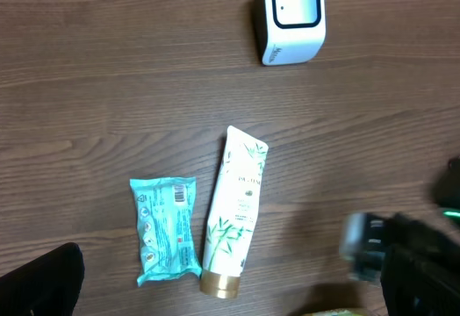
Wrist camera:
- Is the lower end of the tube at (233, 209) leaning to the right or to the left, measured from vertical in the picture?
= Left.
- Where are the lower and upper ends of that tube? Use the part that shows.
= (217, 297) and (247, 128)
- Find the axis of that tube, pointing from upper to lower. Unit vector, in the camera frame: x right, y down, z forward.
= x=-0.18, y=0.95, z=-0.25
